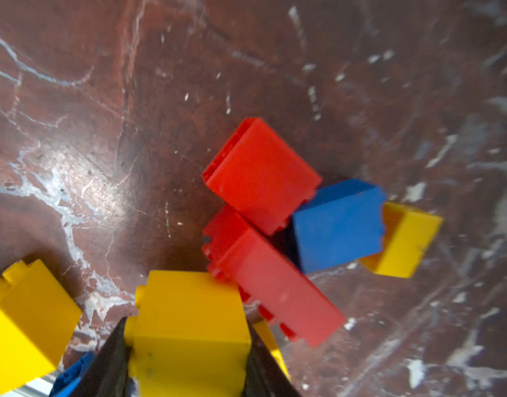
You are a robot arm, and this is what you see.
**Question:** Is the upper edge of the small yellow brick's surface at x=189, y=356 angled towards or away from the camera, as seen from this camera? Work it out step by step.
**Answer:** Normal (right, down, forward): (0.25, 0.33, -0.91)
Result: towards the camera

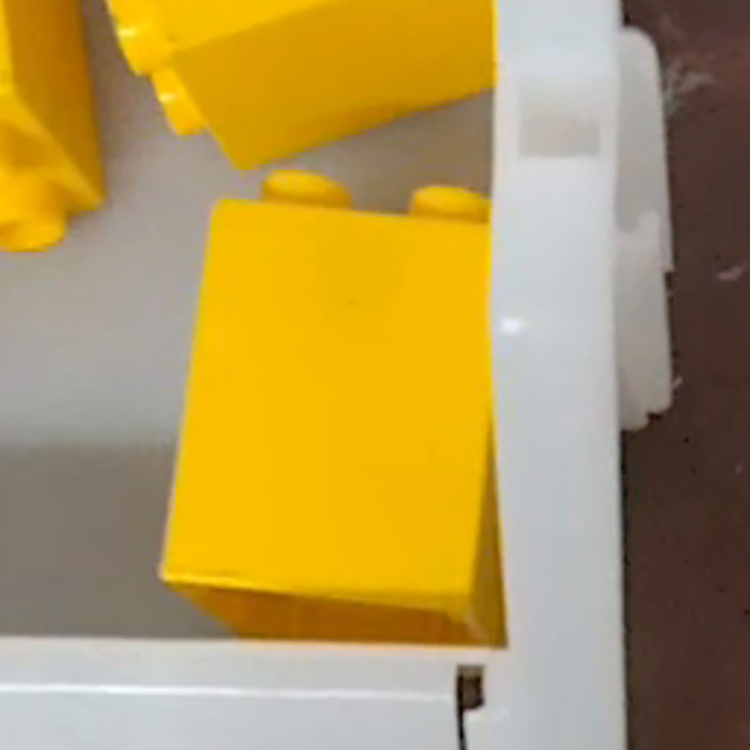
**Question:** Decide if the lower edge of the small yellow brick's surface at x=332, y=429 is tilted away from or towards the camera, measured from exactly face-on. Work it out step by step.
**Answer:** Normal (right, down, forward): (-0.18, -0.28, -0.94)
Result: towards the camera

